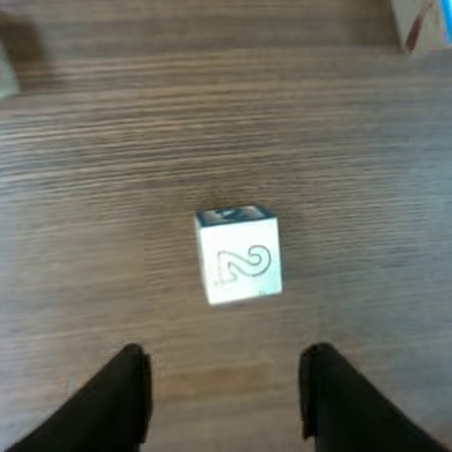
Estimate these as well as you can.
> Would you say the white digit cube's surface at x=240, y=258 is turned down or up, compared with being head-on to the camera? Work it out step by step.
Normal (right, down, forward): [0.10, 0.20, -0.97]
Result: Down.
